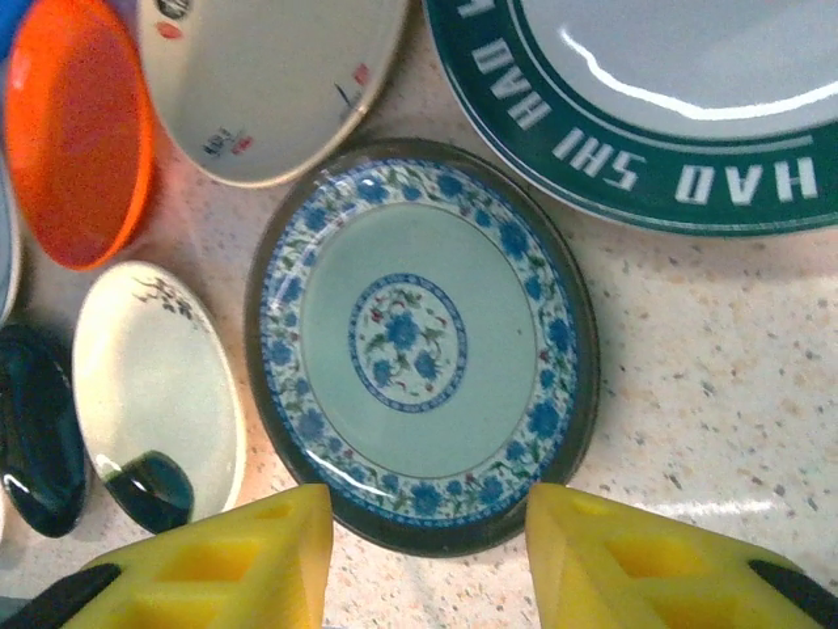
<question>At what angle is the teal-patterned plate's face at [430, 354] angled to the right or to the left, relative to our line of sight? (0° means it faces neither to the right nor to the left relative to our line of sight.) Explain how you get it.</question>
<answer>Normal (right, down, forward): [-0.53, 0.10, -0.84]
Result: 31° to the left</answer>
